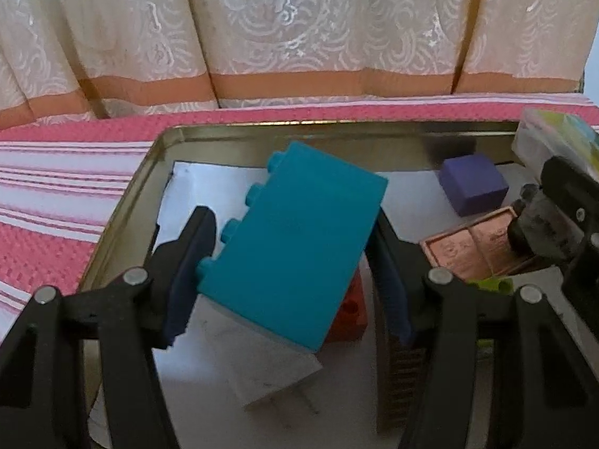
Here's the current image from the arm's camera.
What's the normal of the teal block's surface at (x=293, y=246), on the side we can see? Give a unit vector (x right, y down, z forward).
[0.07, -0.42, -0.90]
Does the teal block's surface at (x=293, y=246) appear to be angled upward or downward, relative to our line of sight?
up
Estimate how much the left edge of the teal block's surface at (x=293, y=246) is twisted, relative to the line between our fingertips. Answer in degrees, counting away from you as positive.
-1
